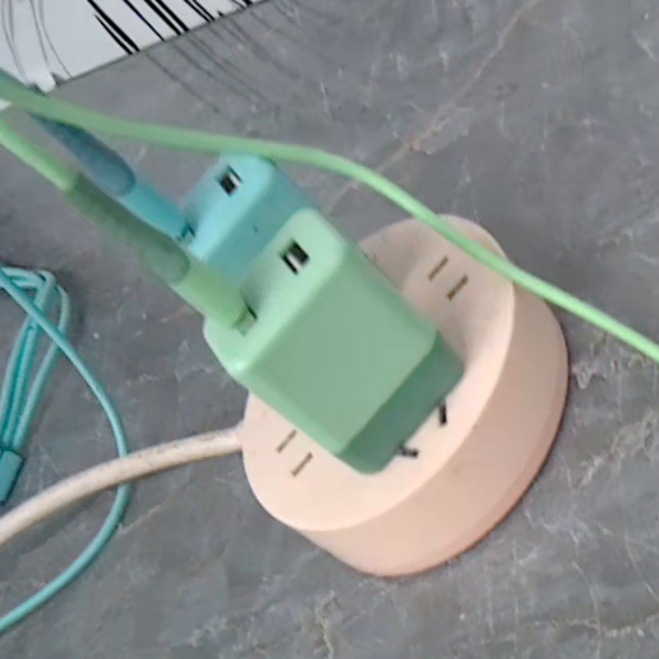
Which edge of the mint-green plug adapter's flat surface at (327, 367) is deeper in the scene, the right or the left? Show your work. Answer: Normal (right, down, forward): (0.31, 0.39, -0.87)
Result: Right.
